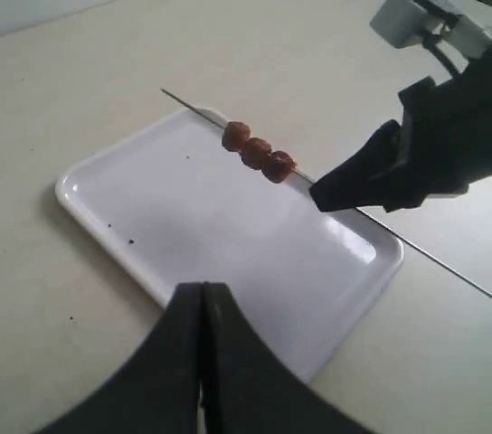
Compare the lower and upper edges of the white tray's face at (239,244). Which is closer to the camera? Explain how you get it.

Normal (right, down, forward): [0.17, -0.63, -0.76]
Result: The lower edge.

